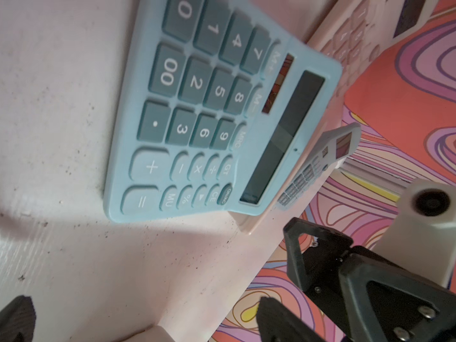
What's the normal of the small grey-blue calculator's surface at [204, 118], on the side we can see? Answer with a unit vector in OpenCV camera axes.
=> [0.69, 0.46, -0.56]
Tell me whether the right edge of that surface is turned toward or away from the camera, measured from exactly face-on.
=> Away
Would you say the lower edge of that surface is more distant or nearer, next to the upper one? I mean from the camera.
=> More distant
